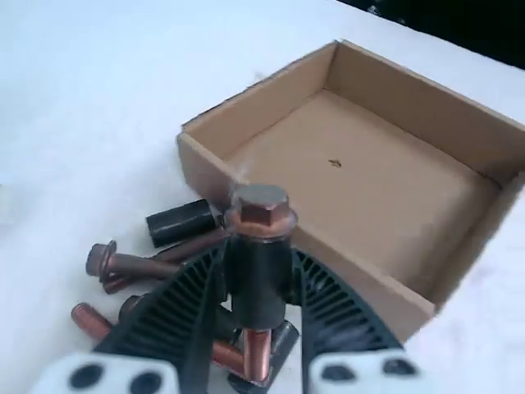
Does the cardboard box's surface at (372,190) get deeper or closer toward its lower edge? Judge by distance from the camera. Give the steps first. Normal (right, down, forward): [0.05, -0.62, -0.78]
Result: Closer
